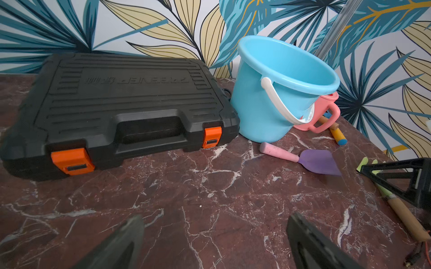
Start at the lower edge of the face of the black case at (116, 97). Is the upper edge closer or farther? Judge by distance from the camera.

Farther.

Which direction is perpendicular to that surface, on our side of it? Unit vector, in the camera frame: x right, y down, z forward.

x=0.22, y=-0.67, z=-0.71

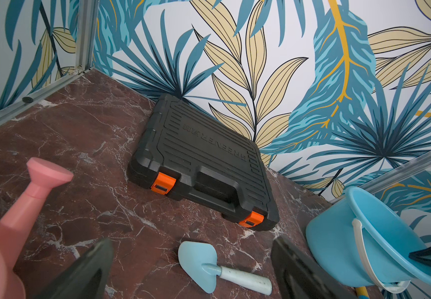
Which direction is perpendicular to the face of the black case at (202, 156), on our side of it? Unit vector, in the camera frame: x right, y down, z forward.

x=0.57, y=-0.63, z=-0.54

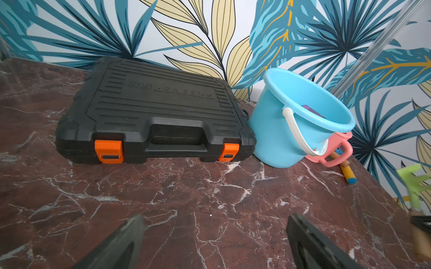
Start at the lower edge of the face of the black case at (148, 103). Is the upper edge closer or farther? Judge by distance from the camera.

Farther.

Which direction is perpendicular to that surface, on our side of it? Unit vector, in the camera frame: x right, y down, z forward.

x=0.31, y=-0.69, z=-0.66

